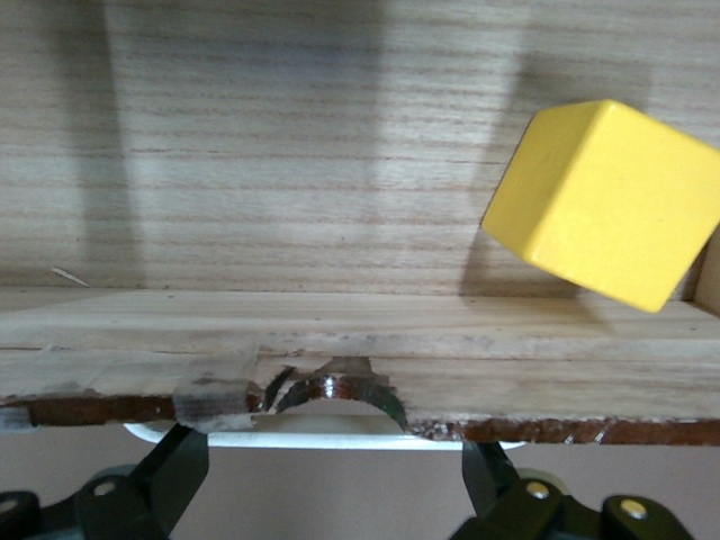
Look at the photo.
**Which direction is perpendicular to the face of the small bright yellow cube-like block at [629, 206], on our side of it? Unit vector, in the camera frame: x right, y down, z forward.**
[0.00, 0.26, -0.96]

